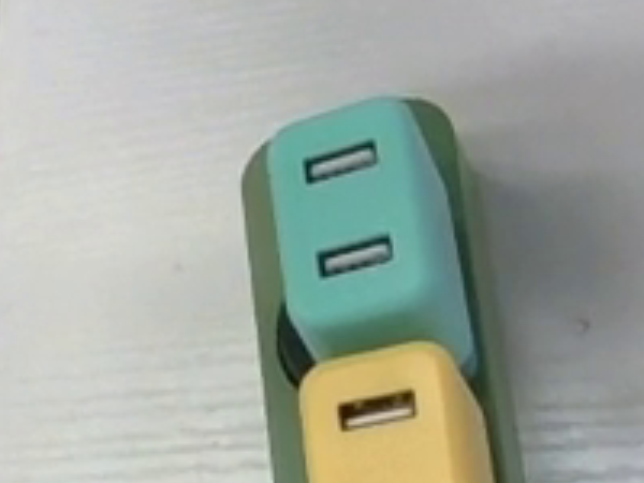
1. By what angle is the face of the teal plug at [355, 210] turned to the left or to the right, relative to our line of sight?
16° left
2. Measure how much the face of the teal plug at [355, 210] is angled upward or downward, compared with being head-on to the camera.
26° up
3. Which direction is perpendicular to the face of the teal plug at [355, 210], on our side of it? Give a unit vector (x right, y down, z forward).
x=-0.26, y=-0.41, z=-0.87
